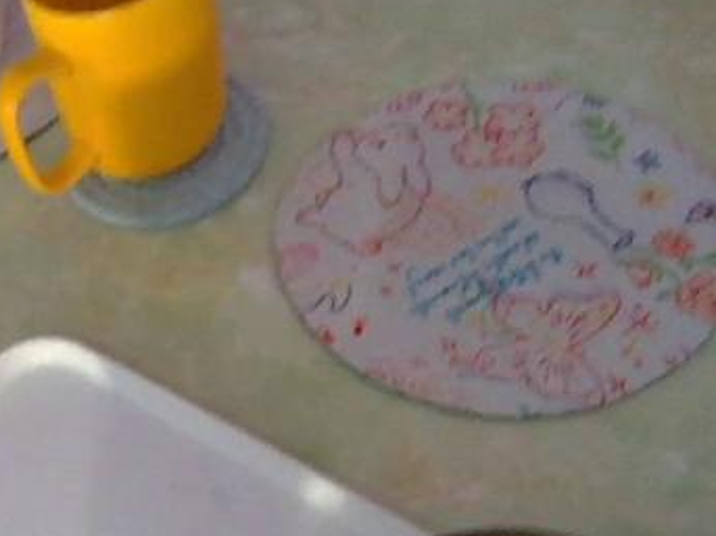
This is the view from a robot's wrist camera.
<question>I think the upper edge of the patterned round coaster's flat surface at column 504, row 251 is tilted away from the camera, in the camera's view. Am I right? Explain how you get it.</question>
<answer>Normal (right, down, forward): (0.03, -0.61, -0.79)
Result: Yes.</answer>
